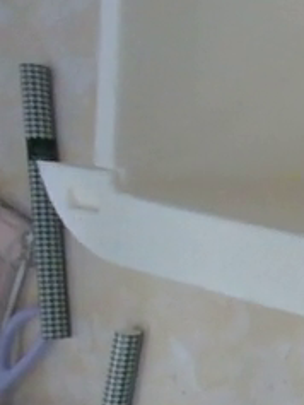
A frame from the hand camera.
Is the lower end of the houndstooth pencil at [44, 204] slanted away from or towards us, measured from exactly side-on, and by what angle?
Towards by 6 degrees.
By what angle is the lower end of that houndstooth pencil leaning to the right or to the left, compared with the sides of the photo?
Right by 5 degrees.
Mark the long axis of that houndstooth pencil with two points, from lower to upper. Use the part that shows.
[55, 339] and [32, 63]
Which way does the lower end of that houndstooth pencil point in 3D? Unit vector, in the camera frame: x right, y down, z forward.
(0.03, 0.99, -0.11)
